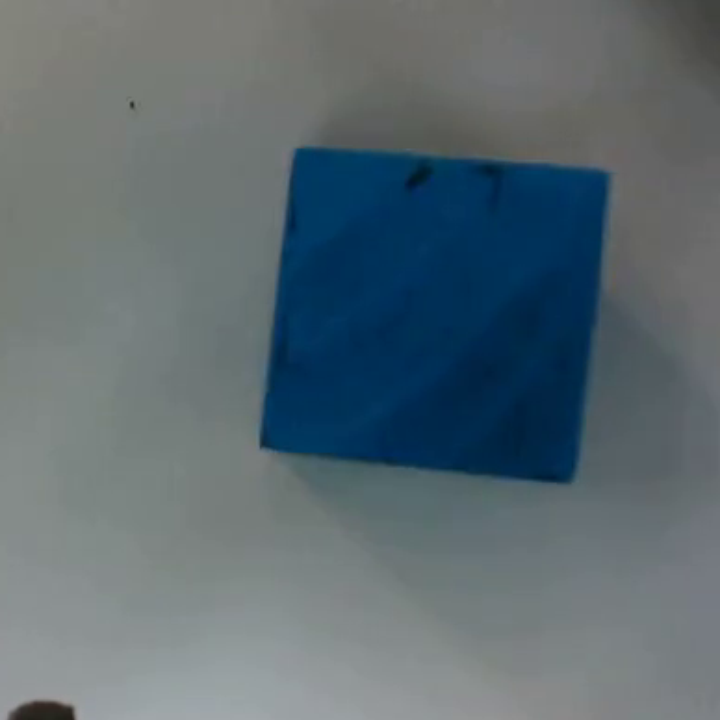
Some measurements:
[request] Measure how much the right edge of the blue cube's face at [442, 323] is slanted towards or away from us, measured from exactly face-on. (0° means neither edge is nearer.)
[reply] Away from us by 7 deg.
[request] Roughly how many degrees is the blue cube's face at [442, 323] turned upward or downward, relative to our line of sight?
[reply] Upward by 7 deg.
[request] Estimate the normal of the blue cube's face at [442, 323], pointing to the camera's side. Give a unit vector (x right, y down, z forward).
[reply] (0.05, -0.09, -0.99)
